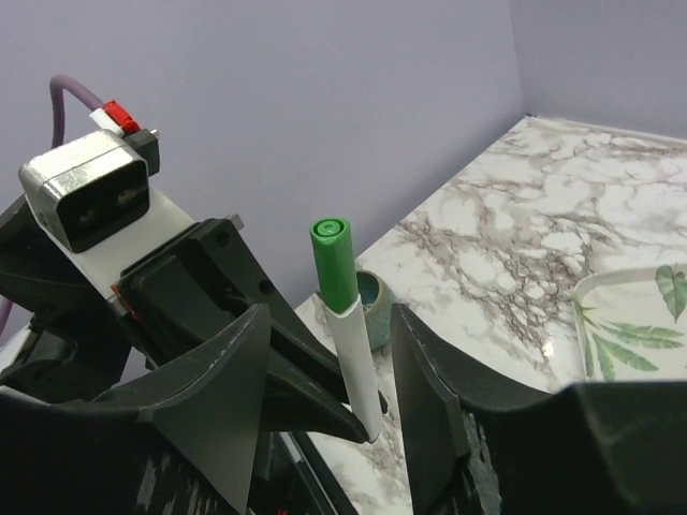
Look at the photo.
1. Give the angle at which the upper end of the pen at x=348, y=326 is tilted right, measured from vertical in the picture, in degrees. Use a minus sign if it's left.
-12
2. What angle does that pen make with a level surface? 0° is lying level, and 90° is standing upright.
74 degrees
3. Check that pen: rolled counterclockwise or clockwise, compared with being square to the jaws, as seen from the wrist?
counterclockwise
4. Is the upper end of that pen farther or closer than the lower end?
closer
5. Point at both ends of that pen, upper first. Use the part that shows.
x=324, y=219 and x=373, y=441
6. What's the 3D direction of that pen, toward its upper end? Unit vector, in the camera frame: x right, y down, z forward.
x=-0.16, y=-0.77, z=-0.61
